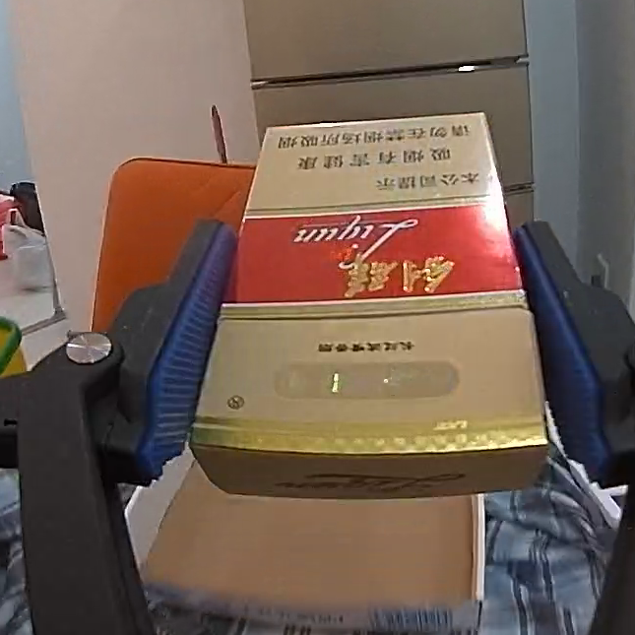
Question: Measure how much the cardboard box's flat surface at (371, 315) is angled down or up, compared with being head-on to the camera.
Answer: up by 35°

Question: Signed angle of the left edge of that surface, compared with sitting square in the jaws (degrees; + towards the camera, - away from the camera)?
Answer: -7

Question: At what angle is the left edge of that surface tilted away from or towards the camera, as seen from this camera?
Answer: away from the camera by 8°

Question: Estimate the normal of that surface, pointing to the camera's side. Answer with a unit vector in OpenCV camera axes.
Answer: (-0.17, -0.57, -0.80)

